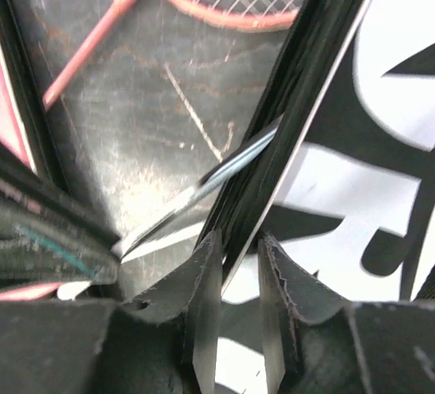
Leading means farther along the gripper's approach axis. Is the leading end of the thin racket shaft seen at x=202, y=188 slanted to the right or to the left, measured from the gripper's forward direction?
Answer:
to the right
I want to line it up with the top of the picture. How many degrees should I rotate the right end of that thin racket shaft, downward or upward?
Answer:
turn it downward by 38°
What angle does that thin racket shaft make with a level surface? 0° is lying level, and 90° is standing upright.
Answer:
2°
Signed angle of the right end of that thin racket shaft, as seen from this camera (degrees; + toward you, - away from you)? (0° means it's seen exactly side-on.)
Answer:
19
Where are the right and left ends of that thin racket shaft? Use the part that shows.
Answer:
x=284, y=123 and x=116, y=255
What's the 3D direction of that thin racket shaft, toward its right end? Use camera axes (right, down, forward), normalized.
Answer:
x=0.76, y=-0.58, z=-0.29
